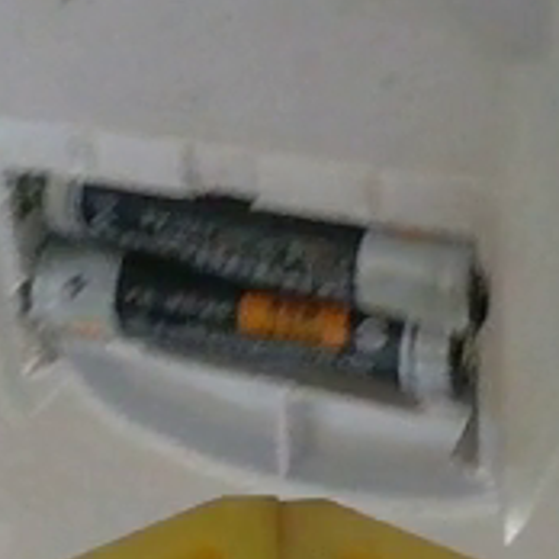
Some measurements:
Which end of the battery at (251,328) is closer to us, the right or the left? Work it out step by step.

Ends: right (473,378); left (31,278)
Axis, left to right (right, down, forward): [0.92, 0.19, -0.35]
Result: right

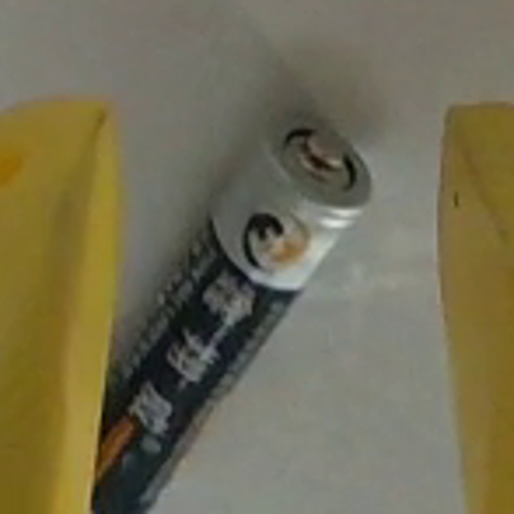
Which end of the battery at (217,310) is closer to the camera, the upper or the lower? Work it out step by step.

Ends: upper (334,132); lower (87,508)
Axis, lower to upper (right, down, forward): [0.51, -0.72, -0.48]
Result: upper

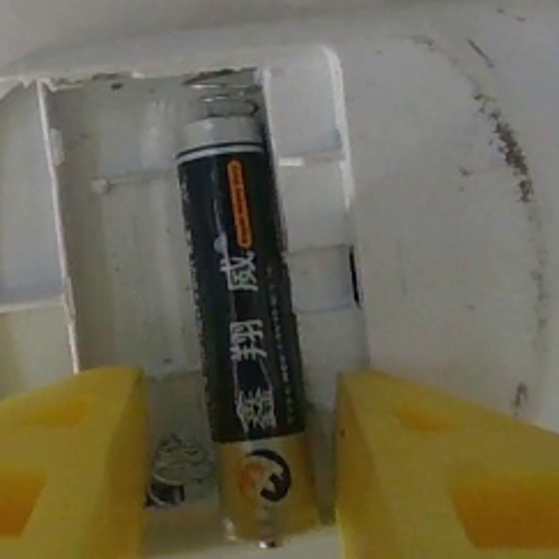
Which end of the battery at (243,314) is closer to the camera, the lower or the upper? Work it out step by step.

Ends: upper (216,107); lower (272,544)
Axis, lower to upper (right, down, forward): [-0.12, -0.98, -0.18]
Result: upper

